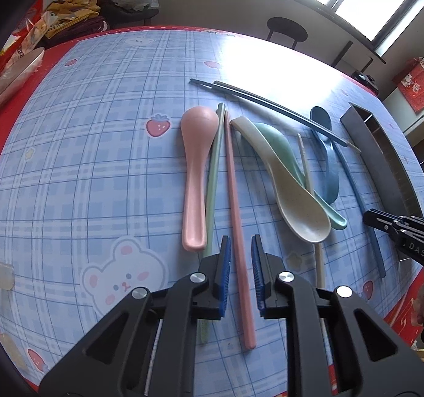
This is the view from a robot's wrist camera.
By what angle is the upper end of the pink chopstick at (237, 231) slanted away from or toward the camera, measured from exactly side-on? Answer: Away from the camera by 19°
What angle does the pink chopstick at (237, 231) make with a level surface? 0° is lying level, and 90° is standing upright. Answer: 0°
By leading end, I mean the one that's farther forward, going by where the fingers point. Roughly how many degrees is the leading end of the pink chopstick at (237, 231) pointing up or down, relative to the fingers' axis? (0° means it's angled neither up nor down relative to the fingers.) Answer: Up by 52°
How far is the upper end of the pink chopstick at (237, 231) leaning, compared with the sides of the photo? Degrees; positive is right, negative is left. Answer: -6
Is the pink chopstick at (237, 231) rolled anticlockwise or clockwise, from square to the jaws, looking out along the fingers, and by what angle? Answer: Anticlockwise by 8°
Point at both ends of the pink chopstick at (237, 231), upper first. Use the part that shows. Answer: (225, 111) and (251, 349)
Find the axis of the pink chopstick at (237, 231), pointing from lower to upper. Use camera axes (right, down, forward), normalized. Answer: x=-0.05, y=-0.92, z=0.39
